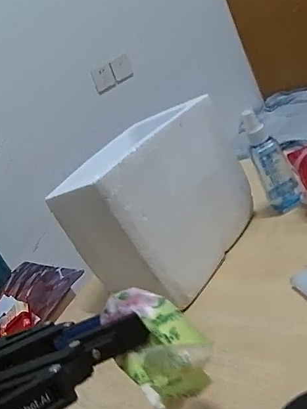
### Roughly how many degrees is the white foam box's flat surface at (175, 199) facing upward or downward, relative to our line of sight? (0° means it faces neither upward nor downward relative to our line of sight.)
5° upward

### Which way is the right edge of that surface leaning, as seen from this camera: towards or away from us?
away from us

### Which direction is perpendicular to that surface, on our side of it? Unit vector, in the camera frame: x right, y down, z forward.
(0.56, -0.07, -0.83)

